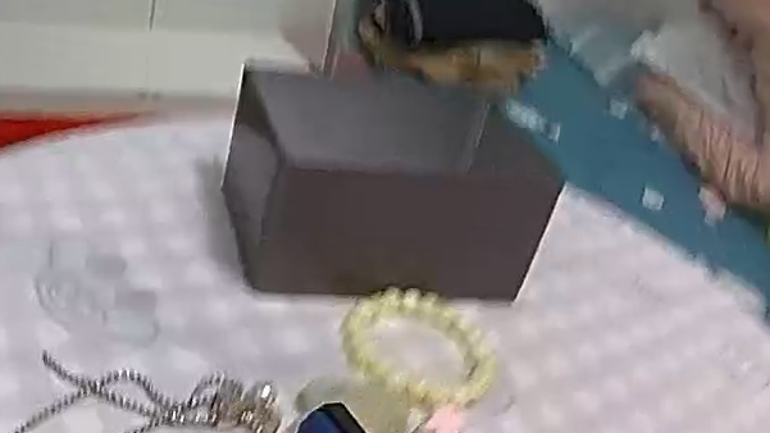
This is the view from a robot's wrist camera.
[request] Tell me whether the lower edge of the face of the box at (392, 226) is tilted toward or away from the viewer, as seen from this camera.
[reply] away from the viewer
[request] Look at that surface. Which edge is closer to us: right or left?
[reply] the left edge
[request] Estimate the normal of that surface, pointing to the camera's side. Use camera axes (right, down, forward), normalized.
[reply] (0.31, 0.56, -0.77)
